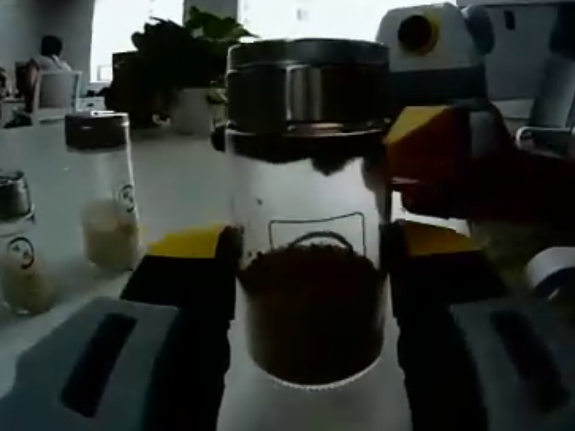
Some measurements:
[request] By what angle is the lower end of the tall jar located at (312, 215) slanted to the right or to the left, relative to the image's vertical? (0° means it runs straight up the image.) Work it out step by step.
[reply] Ends: lower (321, 386); upper (304, 40)
Result: 3° right.
